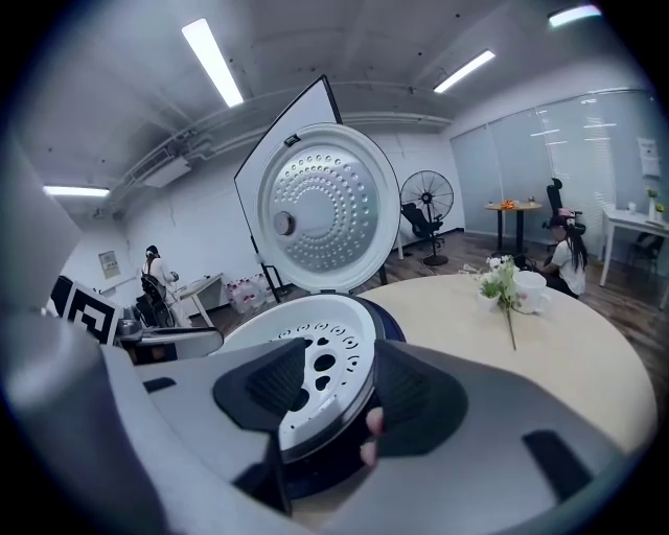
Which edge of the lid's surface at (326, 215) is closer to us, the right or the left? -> The right edge.
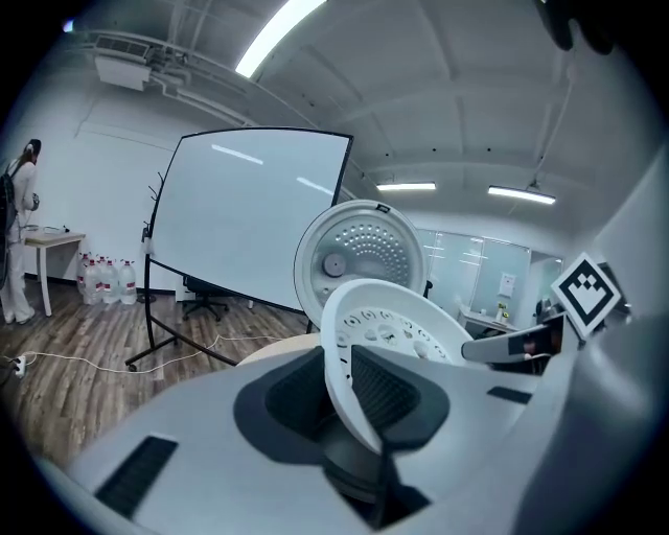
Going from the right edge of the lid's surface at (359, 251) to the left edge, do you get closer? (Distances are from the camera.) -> Yes.
